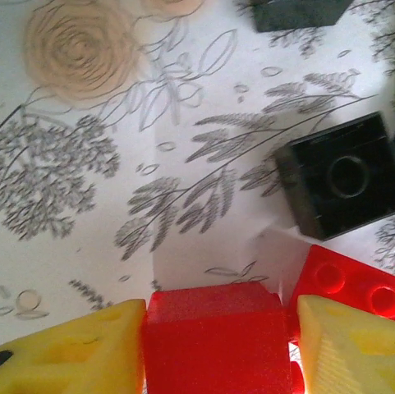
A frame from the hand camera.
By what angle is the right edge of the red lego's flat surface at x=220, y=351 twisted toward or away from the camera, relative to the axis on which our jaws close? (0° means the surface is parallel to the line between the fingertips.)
3° away from the camera

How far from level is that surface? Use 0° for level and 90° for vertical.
4°

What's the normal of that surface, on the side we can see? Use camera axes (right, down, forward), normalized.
(-0.02, -0.06, -1.00)

